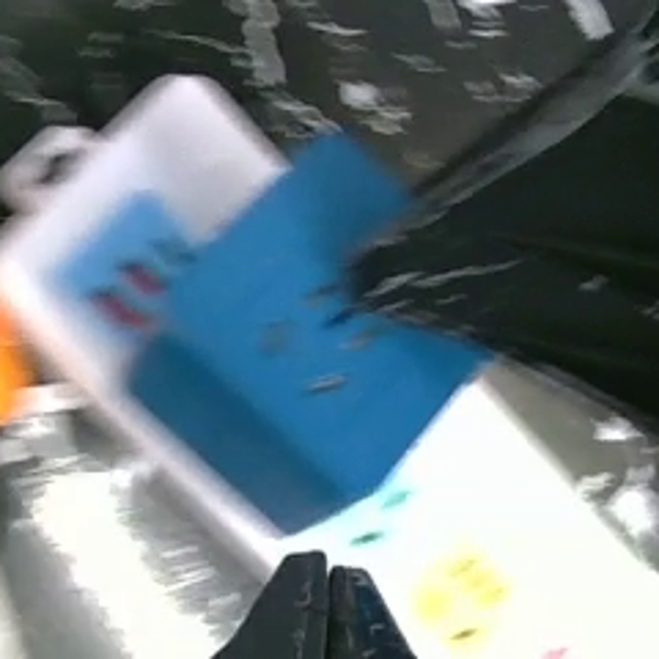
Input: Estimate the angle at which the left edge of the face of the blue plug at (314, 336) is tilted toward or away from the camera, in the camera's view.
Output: 22° toward the camera
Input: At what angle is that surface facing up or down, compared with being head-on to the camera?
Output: 10° up
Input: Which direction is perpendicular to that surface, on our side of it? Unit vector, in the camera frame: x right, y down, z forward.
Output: [0.39, -0.16, -0.91]
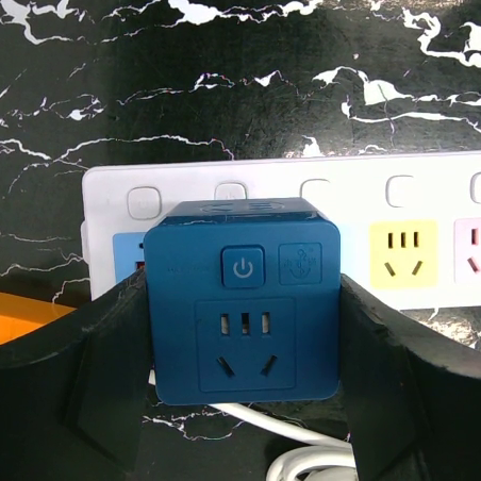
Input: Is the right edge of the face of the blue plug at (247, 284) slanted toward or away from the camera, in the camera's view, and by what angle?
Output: 1° away from the camera
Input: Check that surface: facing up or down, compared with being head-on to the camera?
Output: down
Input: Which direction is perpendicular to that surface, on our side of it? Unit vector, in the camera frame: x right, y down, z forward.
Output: [0.00, 0.17, -0.99]
